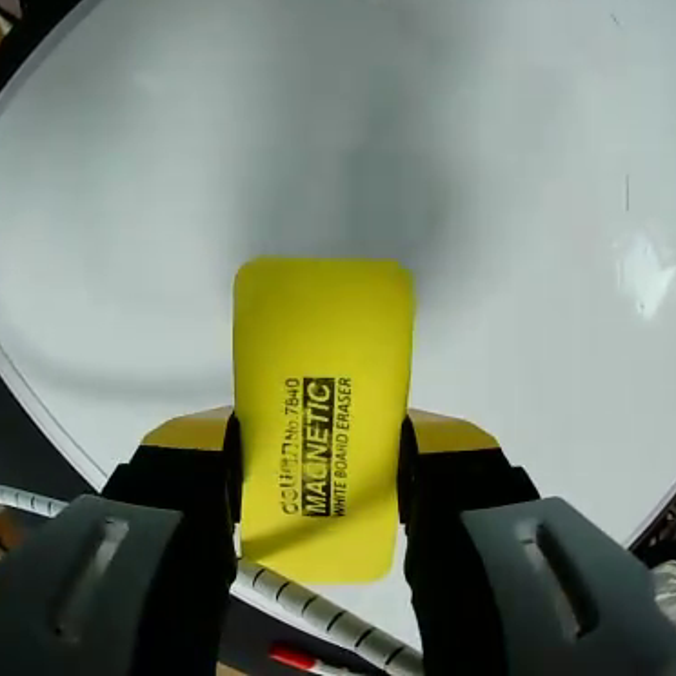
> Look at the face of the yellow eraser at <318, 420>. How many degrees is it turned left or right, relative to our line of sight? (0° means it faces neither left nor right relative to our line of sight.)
right by 2 degrees
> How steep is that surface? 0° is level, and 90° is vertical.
8 degrees
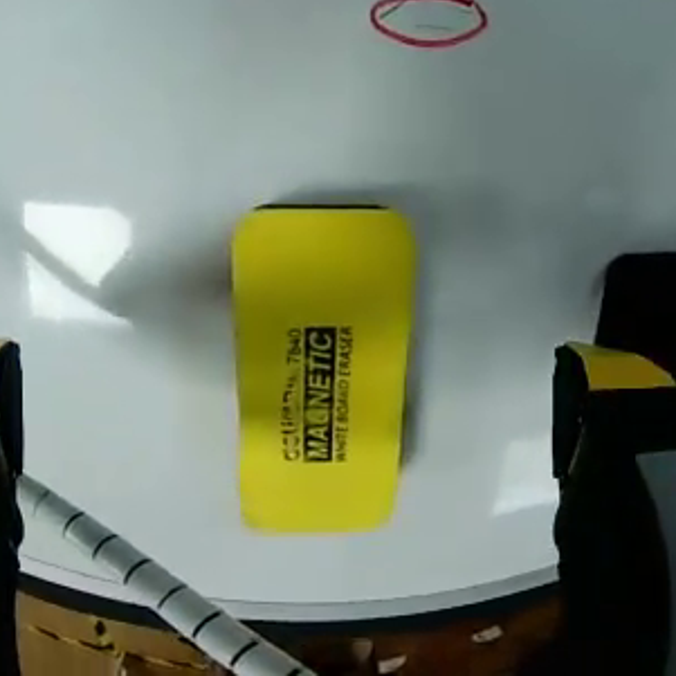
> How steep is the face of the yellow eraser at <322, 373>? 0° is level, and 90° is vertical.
3 degrees
